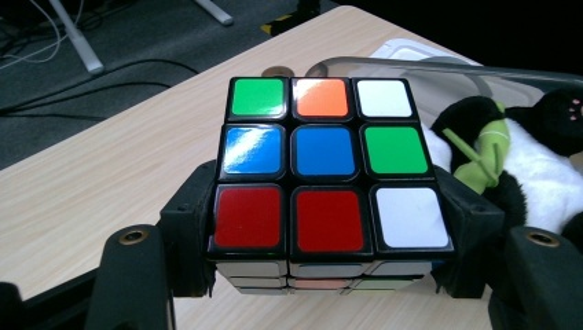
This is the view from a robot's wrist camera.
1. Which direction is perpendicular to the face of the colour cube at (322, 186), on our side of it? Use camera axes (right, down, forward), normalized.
[-0.02, -0.51, -0.86]
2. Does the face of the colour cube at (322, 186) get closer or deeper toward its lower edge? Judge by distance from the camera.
Closer
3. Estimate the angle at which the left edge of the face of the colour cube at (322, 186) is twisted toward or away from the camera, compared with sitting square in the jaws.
1° away
